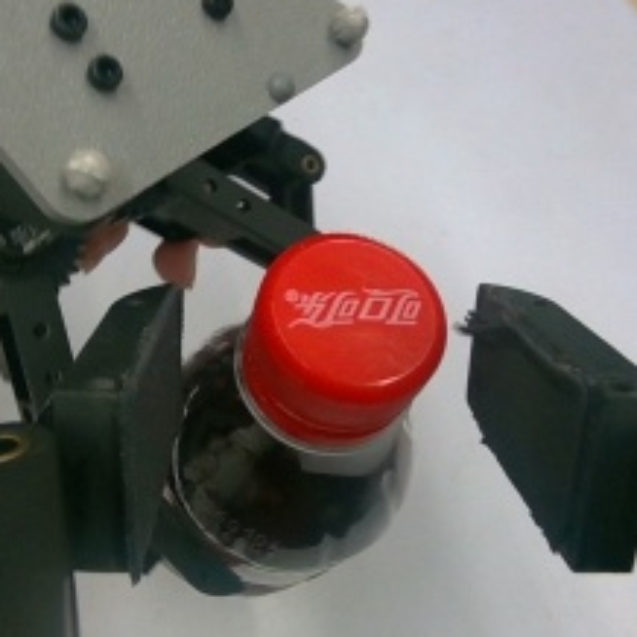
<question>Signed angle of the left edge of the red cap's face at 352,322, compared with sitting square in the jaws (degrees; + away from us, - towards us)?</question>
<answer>-6</answer>
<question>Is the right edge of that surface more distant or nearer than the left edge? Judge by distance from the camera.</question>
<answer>more distant</answer>
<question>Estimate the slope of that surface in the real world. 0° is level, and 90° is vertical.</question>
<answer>2°</answer>
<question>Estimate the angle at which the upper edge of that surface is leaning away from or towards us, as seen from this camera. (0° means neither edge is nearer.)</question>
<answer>27° away from us</answer>
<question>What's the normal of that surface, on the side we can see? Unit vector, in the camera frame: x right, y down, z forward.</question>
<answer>x=0.18, y=-0.44, z=-0.88</answer>
